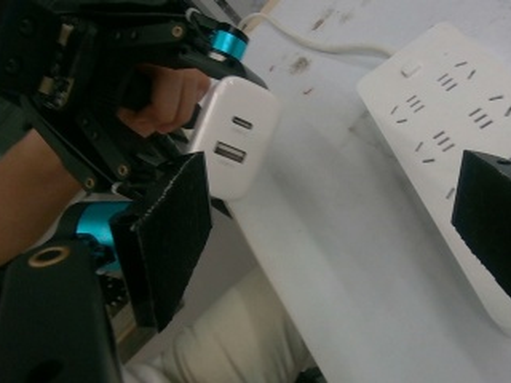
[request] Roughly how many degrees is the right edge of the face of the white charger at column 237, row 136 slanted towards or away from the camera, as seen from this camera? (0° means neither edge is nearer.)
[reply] 5 deg away
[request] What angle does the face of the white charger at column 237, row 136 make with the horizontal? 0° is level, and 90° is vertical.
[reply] 67 deg
